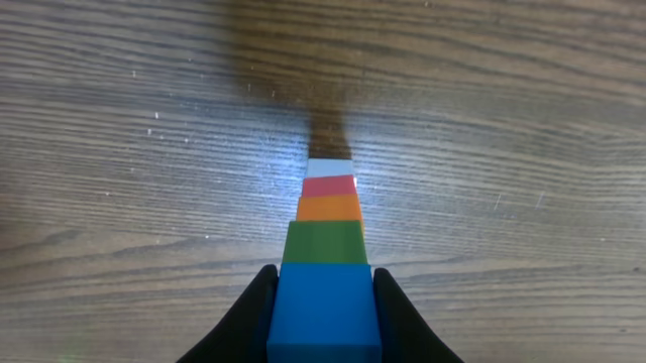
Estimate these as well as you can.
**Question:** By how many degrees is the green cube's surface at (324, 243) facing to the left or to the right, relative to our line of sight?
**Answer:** 3° left

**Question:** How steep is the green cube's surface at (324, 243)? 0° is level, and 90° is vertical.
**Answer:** 88°

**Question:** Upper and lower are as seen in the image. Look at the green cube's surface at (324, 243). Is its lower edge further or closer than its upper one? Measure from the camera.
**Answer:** closer

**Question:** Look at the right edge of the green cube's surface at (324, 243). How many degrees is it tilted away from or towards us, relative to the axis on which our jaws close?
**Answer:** 0°

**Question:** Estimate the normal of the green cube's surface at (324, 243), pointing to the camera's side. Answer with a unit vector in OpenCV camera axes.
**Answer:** (-0.03, -0.90, -0.44)

